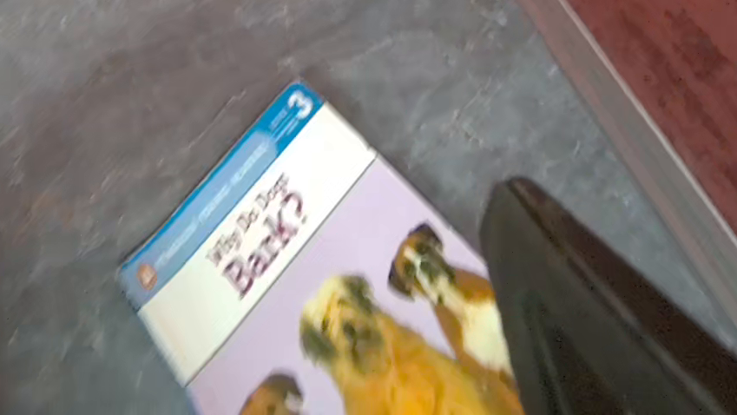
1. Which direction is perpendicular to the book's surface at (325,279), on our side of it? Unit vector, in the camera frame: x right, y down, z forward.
[0.05, -0.17, -0.98]
